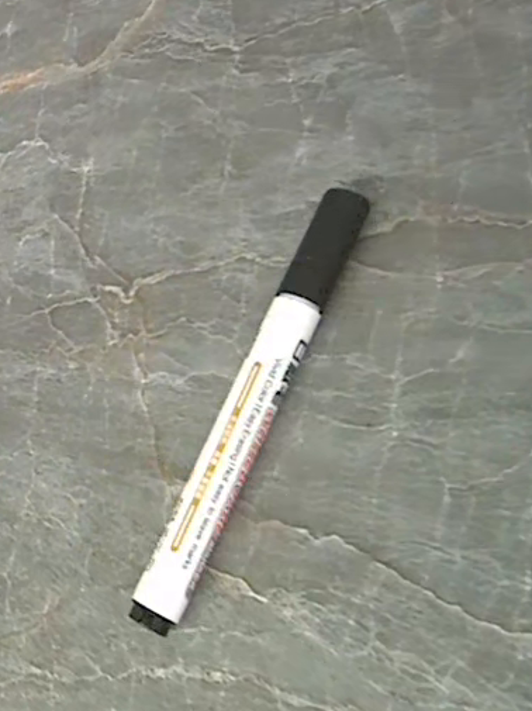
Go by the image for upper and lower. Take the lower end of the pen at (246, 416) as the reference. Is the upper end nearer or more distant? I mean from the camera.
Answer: more distant
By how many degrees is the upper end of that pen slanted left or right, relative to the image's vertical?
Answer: right by 25 degrees
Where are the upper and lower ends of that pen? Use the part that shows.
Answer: (351, 190) and (147, 628)
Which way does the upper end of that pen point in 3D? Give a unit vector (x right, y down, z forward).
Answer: [0.40, -0.90, 0.20]
